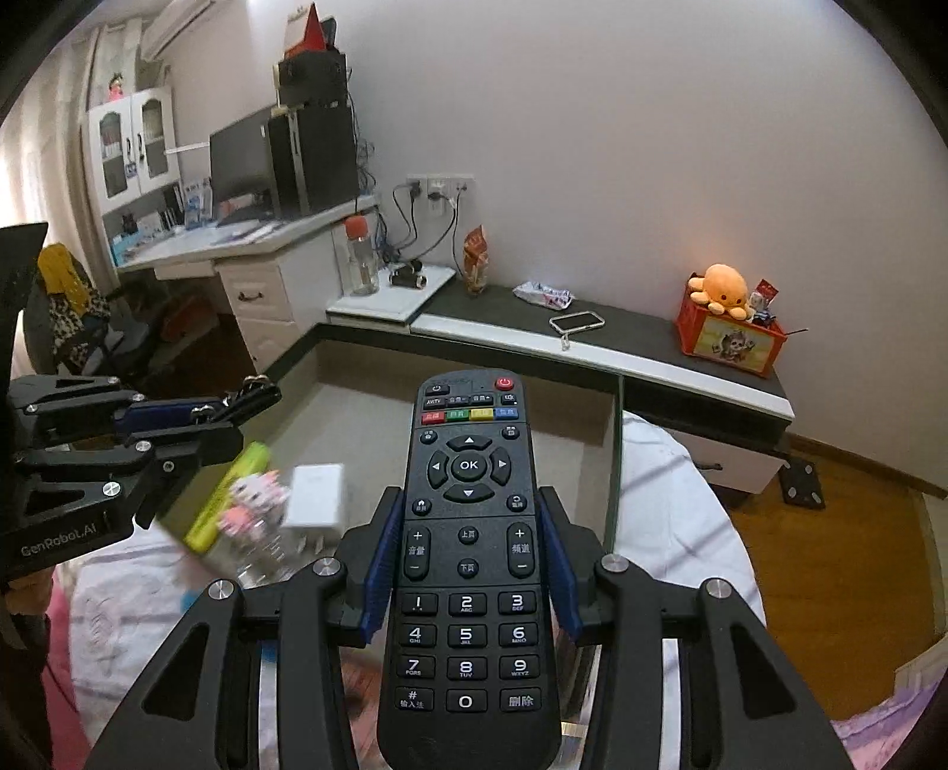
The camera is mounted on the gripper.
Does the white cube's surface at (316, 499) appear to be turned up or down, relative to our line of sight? Up
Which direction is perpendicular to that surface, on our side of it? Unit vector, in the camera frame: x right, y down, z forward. x=0.02, y=-0.77, z=-0.64
